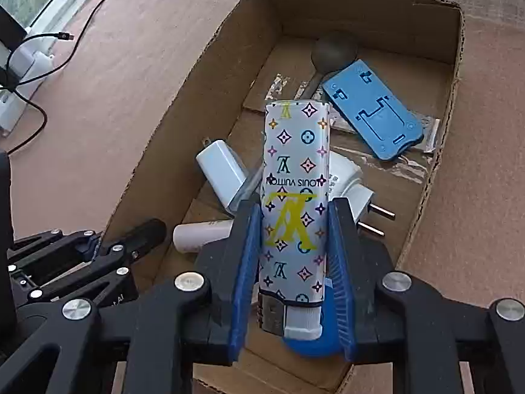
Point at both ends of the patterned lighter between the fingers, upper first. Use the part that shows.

304,99 and 285,338

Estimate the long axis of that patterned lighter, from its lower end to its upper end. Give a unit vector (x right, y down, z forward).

[0.08, -1.00, -0.03]

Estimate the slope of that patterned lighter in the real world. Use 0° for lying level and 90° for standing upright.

18 degrees

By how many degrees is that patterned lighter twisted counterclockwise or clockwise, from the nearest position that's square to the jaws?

5 degrees clockwise

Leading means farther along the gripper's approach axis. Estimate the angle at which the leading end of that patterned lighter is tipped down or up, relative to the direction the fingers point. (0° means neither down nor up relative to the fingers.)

64 degrees up

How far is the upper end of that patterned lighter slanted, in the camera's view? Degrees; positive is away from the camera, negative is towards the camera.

-6

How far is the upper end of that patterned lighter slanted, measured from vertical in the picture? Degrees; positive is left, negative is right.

-4

